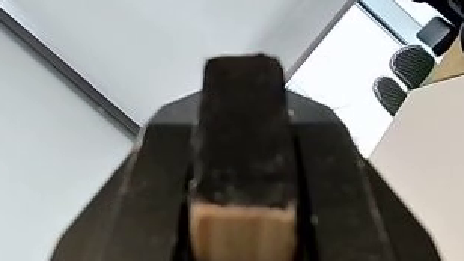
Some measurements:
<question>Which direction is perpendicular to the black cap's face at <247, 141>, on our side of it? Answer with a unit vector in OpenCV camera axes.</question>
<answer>x=-0.04, y=-0.71, z=-0.70</answer>
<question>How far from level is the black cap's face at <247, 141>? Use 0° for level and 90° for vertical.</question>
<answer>54°</answer>
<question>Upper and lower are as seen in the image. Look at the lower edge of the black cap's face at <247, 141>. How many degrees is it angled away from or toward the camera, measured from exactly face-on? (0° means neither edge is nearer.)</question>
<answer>44° toward</answer>
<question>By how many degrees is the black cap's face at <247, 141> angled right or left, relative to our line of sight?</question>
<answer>1° left</answer>
